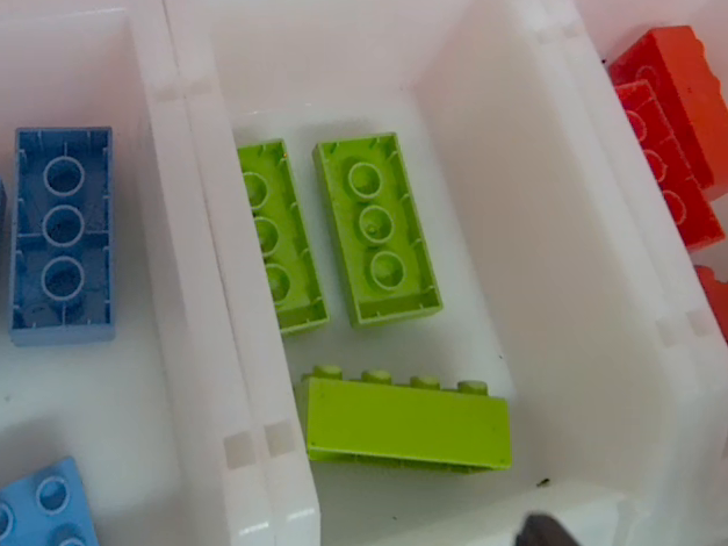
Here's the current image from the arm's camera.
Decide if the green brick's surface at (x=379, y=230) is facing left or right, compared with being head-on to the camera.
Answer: right
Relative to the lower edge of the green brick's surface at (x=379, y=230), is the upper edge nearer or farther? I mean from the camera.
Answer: farther
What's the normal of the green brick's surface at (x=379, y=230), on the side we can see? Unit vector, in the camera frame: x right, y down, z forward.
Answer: x=0.29, y=-0.23, z=-0.93
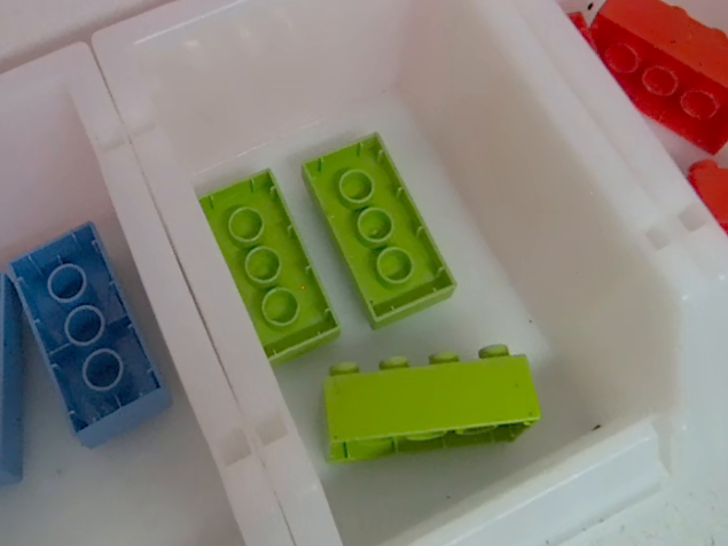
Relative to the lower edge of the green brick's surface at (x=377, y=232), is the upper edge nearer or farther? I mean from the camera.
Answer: farther
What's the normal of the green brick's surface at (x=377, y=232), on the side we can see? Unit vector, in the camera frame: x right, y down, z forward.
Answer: x=0.05, y=-0.37, z=-0.93
